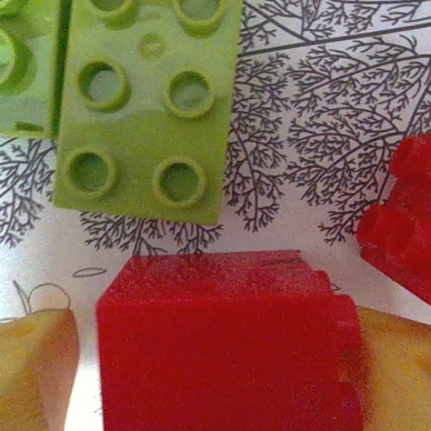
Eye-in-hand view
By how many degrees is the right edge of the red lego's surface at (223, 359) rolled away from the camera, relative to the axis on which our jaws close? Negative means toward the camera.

-1

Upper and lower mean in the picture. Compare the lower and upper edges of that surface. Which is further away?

lower

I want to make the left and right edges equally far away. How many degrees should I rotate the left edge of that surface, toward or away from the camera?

turn it 2 deg away from the camera

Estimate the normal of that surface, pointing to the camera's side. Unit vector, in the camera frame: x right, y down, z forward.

x=0.02, y=0.13, z=-0.99

